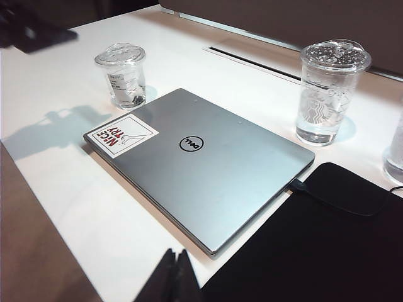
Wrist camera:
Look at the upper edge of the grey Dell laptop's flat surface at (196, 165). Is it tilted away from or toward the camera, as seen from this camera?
Away from the camera
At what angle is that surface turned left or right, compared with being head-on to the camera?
5° left
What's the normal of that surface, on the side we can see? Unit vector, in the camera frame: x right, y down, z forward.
x=-0.05, y=-0.75, z=-0.66
